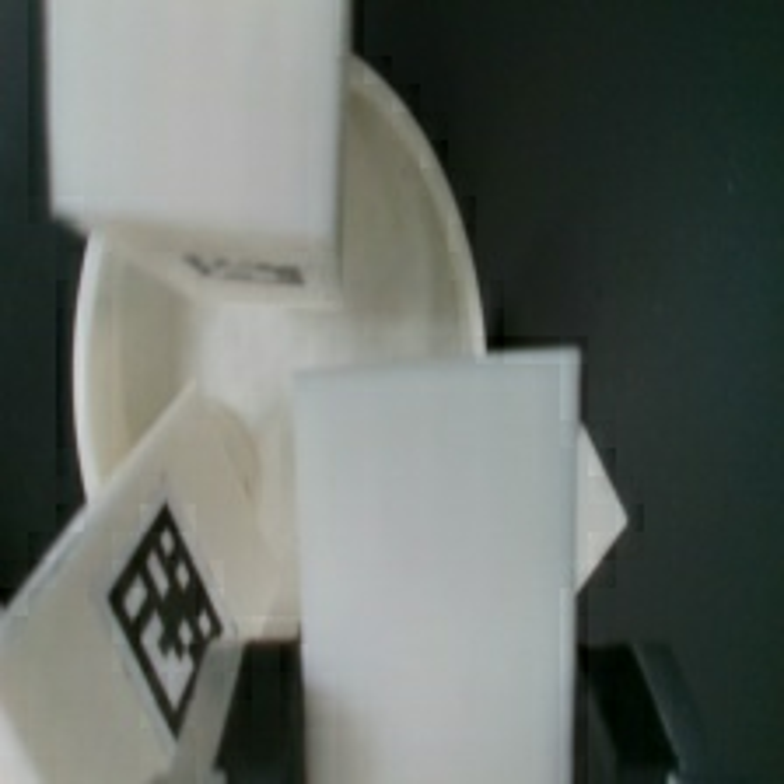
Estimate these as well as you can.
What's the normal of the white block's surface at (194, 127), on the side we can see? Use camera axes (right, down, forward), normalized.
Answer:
(0.05, 0.19, -0.98)
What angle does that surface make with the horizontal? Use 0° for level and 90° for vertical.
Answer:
4°.
